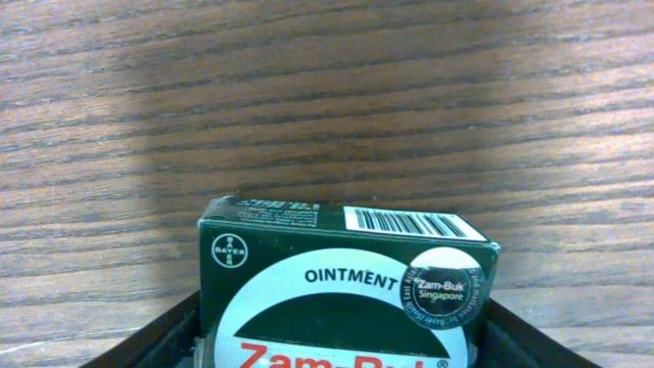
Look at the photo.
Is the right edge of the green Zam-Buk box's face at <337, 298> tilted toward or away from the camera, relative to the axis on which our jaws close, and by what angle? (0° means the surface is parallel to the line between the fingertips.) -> 1° toward.
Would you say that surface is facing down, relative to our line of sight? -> Yes.
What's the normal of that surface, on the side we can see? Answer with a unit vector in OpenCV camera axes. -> x=-0.02, y=0.13, z=-0.99
